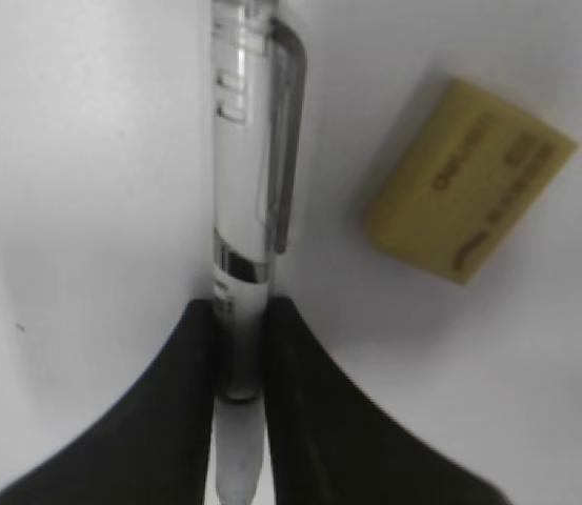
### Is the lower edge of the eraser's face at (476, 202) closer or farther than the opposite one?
farther

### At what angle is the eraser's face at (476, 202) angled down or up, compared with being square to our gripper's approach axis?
3 degrees down

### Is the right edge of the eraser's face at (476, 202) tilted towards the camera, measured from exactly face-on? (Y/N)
N

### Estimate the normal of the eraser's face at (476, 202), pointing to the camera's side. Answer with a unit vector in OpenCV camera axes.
[0.11, 0.50, -0.86]

